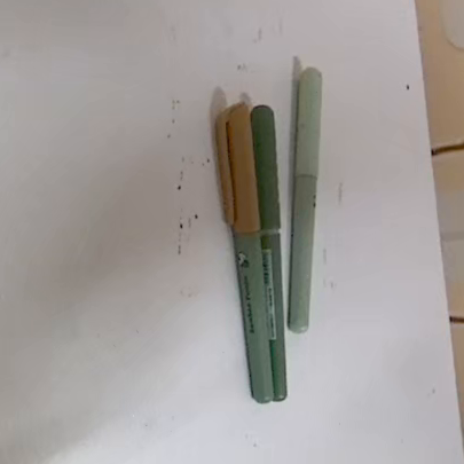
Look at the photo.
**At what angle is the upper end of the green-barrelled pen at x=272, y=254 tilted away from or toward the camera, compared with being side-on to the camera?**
3° toward the camera

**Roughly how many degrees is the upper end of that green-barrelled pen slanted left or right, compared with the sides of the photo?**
3° left

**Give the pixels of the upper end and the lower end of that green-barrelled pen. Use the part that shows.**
x=263, y=106 and x=281, y=400

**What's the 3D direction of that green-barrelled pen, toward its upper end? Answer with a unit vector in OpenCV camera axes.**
(-0.07, -1.00, -0.03)

